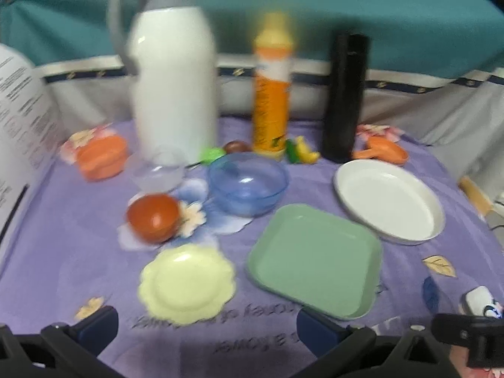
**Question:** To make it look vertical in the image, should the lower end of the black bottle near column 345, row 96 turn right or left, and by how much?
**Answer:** Turn it right by 7°.

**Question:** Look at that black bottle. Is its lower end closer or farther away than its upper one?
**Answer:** Farther away.

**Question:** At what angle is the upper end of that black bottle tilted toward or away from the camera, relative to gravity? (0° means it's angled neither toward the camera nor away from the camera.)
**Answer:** Away by 3°.

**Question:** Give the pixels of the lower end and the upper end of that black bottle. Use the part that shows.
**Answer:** column 334, row 162 and column 350, row 32

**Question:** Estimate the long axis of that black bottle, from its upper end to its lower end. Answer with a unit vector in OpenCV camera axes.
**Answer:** x=-0.03, y=0.83, z=0.56

